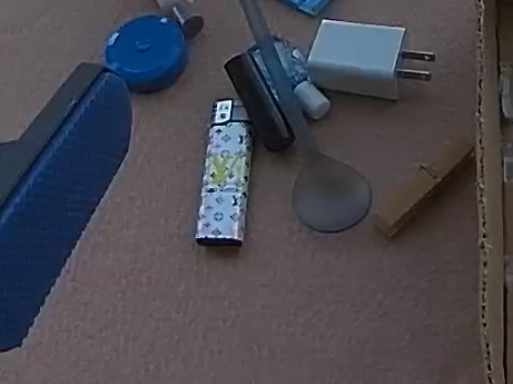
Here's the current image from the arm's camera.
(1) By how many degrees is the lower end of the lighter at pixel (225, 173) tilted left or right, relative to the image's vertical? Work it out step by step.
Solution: Ends: lower (218, 246); upper (234, 100)
Result: 7° left
